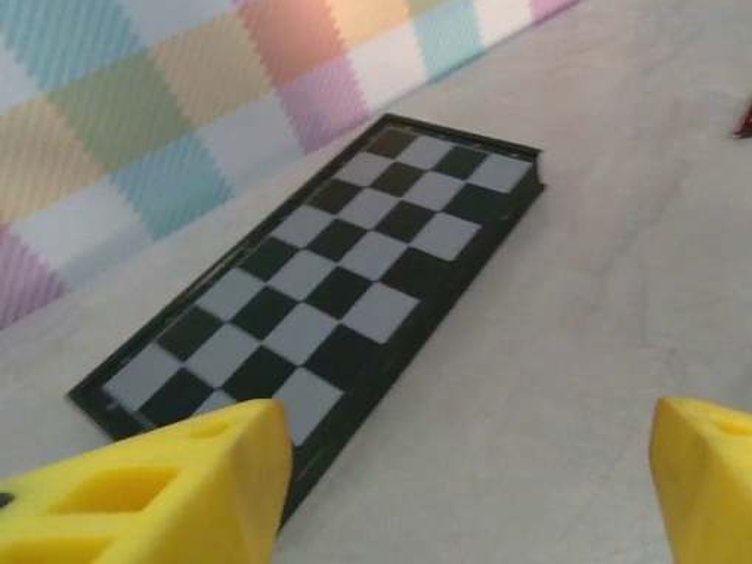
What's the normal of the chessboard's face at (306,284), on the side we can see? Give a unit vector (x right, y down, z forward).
x=-0.29, y=-0.64, z=-0.71

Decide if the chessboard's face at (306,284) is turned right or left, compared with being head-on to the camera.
left

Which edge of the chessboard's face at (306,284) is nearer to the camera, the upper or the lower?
the lower edge

